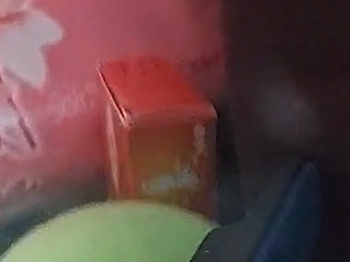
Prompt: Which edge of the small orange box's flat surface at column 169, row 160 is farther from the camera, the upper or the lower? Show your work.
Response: Normal (right, down, forward): (0.29, 0.34, -0.89)
Result: Lower.

